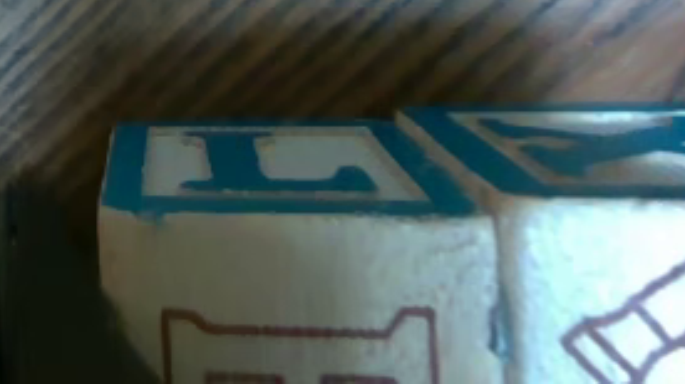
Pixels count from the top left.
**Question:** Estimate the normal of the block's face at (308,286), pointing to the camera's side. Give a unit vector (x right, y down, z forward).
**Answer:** (0.23, 0.33, -0.92)

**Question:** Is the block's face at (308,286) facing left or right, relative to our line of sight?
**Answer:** Right.

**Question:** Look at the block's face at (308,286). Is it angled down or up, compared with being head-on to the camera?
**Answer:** Down.

